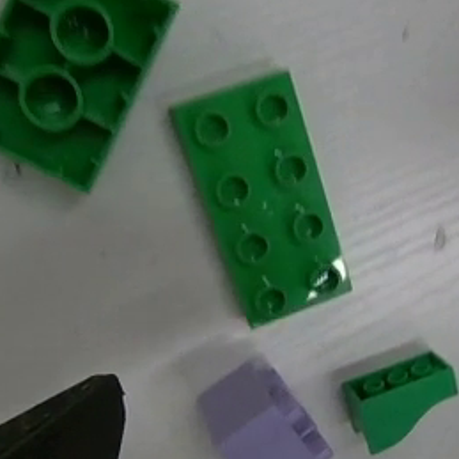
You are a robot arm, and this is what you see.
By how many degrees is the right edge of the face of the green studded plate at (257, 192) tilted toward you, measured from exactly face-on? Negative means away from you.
-11
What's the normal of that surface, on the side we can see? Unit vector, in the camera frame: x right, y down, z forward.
[0.14, 0.17, -0.97]
